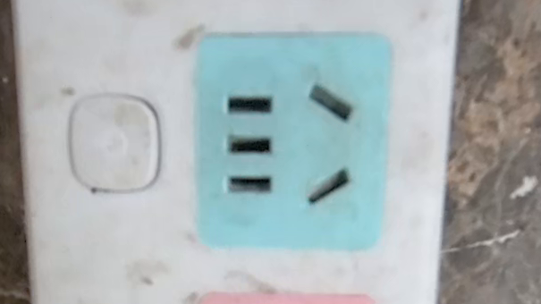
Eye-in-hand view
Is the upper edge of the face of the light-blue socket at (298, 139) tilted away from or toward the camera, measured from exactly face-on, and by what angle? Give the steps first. Normal (right, down, forward): (0.02, -0.08, -1.00)
Result: 5 degrees away from the camera.
